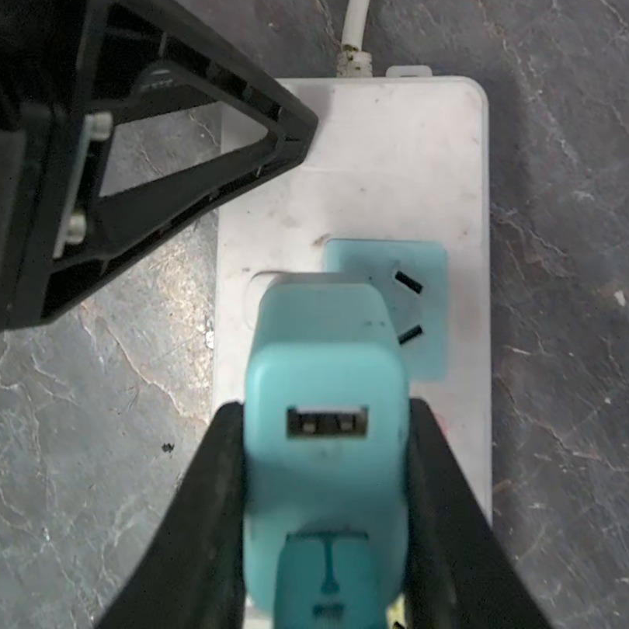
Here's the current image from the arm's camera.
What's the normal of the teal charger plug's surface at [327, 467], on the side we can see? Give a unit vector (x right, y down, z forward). x=-0.01, y=0.16, z=-0.99
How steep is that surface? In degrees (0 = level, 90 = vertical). 10 degrees
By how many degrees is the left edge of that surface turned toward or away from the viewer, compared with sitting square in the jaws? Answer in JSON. {"direction": "none", "degrees": 0}
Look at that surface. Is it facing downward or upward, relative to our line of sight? down
